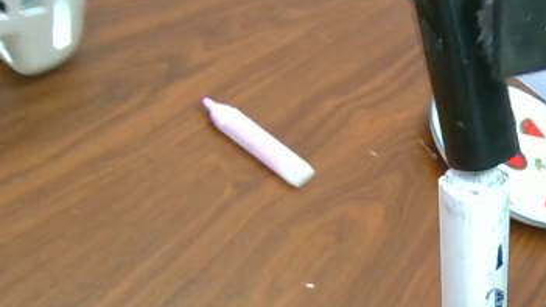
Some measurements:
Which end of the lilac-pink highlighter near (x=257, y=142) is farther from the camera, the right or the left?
Left.
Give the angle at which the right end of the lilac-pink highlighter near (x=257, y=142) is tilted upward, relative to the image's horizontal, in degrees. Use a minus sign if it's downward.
-37
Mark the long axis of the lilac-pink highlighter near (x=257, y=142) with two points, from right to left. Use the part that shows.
(x=309, y=181) and (x=201, y=100)
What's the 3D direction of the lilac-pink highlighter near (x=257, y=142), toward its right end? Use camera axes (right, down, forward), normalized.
[0.75, 0.58, -0.33]
